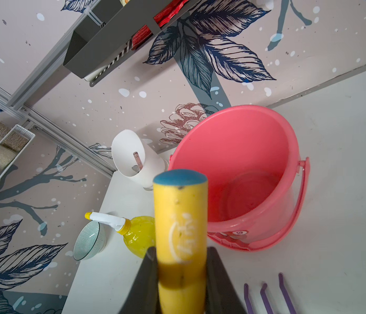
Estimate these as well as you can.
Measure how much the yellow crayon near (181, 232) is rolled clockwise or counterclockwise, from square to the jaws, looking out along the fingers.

0°

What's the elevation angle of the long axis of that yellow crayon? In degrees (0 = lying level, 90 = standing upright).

36°

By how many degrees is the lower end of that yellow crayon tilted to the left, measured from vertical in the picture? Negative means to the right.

0

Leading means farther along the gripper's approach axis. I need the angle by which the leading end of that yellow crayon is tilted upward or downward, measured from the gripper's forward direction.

upward by 66°

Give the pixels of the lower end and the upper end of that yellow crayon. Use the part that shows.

(181, 313) and (181, 169)

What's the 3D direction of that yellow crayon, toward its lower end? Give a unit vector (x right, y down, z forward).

[0.00, 1.00, 0.05]

